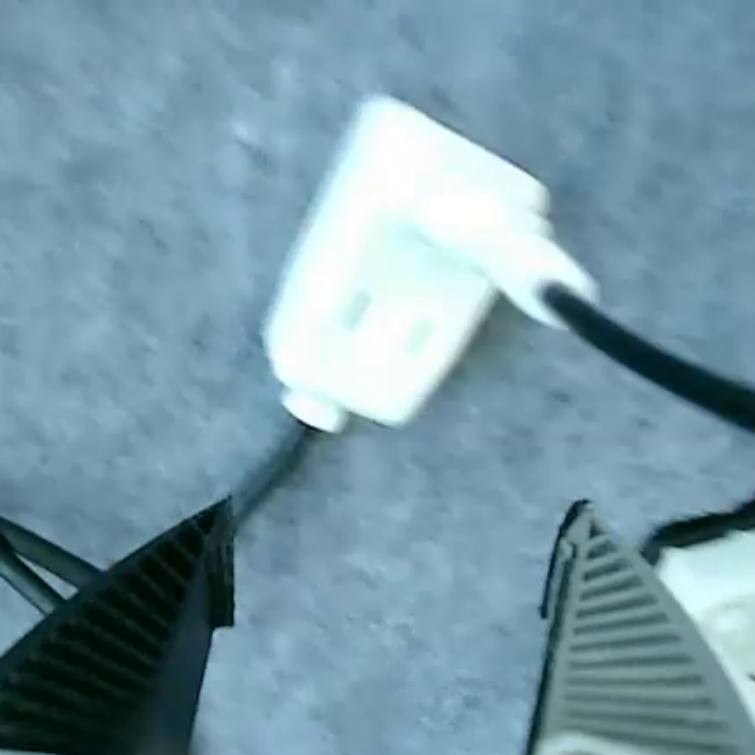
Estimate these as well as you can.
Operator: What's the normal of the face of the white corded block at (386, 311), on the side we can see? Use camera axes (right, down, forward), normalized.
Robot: x=0.17, y=0.47, z=-0.86
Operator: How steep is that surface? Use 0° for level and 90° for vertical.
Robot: 3 degrees.
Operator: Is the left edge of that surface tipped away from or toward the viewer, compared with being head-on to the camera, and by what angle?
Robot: Toward by 12 degrees.
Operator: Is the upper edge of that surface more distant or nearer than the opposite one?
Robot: Nearer.
